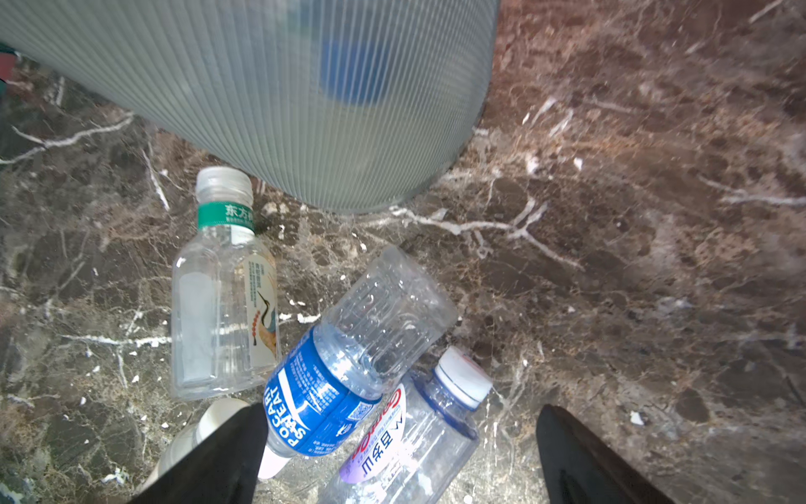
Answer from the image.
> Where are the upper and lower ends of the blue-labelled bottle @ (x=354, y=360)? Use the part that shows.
(x=431, y=277) and (x=252, y=467)
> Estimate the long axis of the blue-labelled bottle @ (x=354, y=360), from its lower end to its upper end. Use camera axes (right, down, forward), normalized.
x=0.71, y=-0.70, z=0.01
